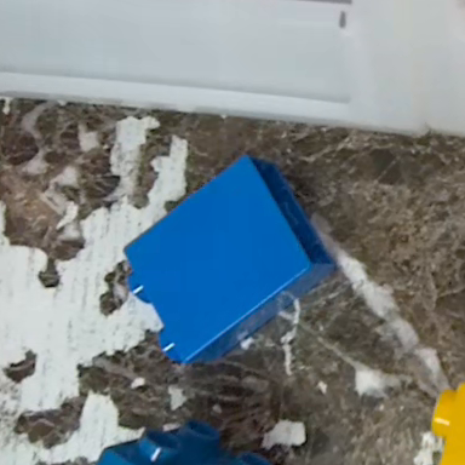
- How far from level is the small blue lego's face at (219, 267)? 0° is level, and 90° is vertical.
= 1°
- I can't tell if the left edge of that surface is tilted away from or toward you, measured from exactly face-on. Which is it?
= Away from me
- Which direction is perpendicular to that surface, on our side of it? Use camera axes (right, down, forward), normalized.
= (-0.48, -0.07, -0.87)
